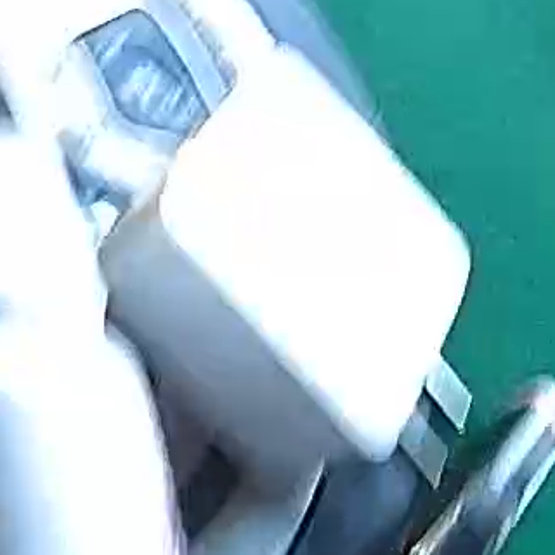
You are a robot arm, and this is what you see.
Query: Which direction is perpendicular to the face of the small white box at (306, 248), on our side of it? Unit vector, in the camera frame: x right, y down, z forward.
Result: (0.59, -0.42, -0.69)
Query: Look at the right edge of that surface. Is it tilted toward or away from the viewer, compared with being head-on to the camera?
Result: Away.
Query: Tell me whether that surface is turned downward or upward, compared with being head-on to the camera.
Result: Up.
